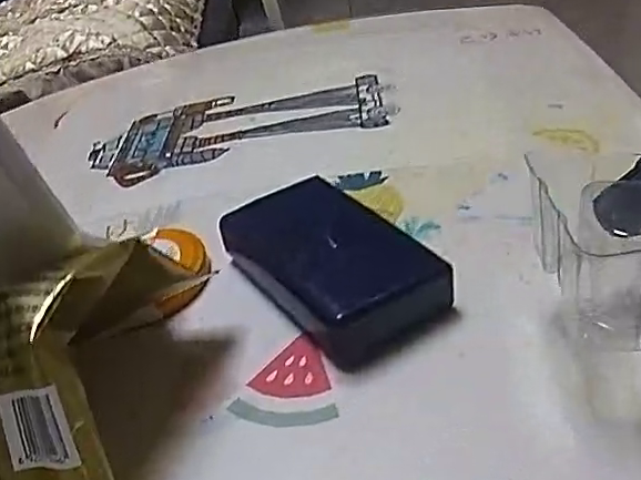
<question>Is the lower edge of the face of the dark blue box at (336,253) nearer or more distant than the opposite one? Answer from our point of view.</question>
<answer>nearer</answer>
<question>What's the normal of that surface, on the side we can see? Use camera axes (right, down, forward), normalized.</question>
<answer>x=-0.18, y=-0.80, z=-0.57</answer>
